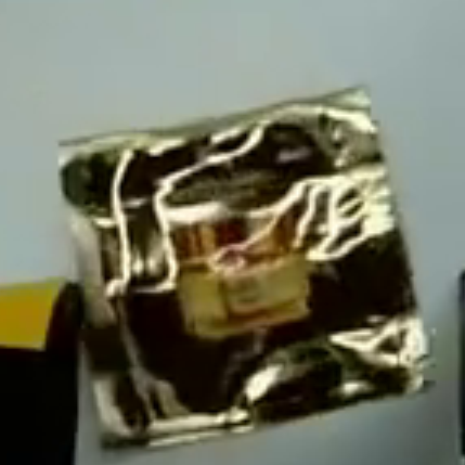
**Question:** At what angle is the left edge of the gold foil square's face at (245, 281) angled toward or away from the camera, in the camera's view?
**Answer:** 1 degree away

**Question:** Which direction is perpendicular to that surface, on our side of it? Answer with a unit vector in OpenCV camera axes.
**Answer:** x=-0.03, y=-0.07, z=-1.00

